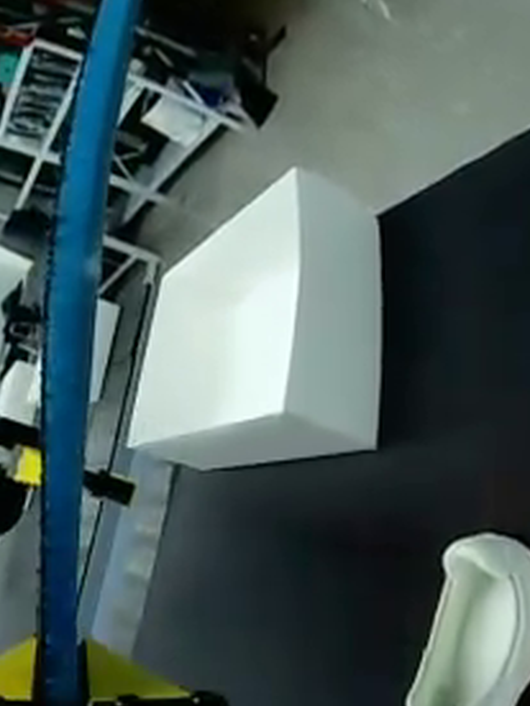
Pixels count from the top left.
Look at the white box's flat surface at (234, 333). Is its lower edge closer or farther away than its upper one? Closer
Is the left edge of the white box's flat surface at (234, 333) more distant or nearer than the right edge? More distant
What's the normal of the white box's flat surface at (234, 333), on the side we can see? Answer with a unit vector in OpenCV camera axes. [-0.79, -0.33, -0.51]
